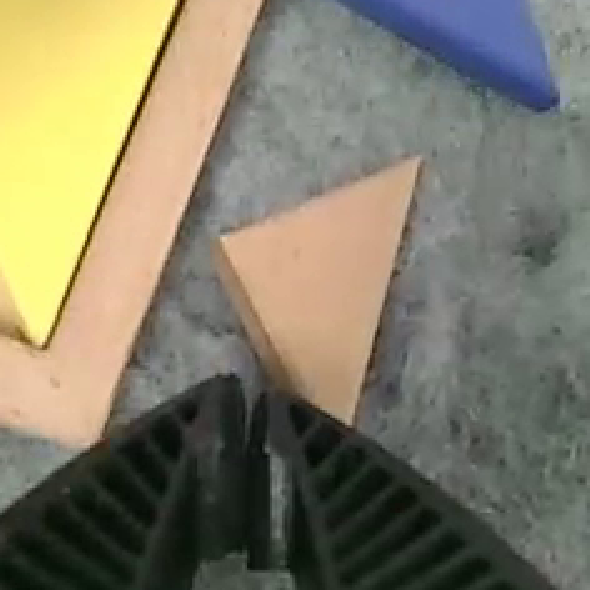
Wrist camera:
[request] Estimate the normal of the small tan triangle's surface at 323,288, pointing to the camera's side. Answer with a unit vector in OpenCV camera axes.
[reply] x=0.33, y=-0.13, z=-0.94
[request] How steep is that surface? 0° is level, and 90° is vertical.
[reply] 2°.
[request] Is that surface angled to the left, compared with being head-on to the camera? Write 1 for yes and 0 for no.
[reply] 0
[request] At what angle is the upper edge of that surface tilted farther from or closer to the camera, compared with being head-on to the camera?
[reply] Farther by 8°.
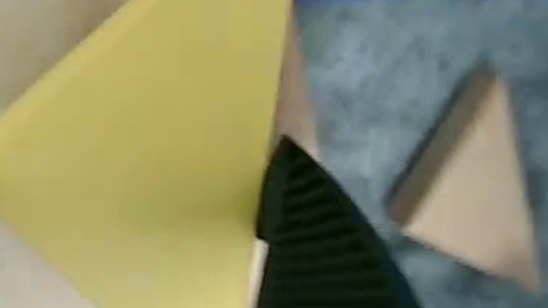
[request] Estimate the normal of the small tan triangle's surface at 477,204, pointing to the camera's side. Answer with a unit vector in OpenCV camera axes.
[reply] x=0.39, y=0.31, z=-0.87
